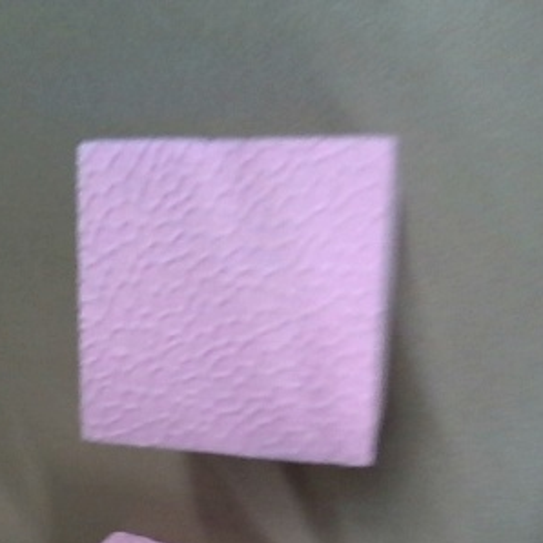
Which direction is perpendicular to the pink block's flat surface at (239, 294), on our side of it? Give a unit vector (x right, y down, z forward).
x=-0.18, y=-0.03, z=-0.98

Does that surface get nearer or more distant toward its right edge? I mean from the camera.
Nearer

